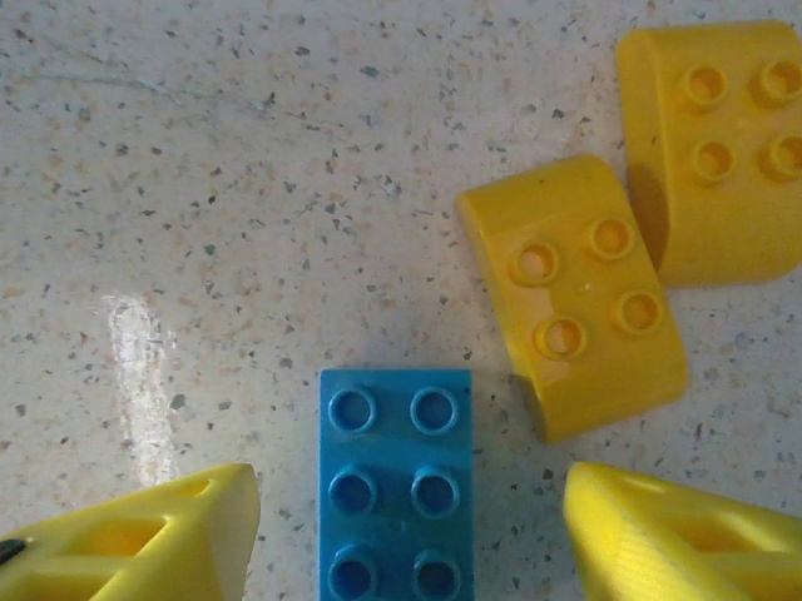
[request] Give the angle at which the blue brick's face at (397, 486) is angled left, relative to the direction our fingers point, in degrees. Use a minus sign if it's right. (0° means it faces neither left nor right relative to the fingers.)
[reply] 1
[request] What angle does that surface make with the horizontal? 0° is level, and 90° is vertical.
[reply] 1 deg.
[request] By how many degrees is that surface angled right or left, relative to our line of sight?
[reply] 2 deg left.
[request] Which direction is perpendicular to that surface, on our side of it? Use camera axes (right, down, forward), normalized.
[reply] (-0.04, -0.11, -0.99)
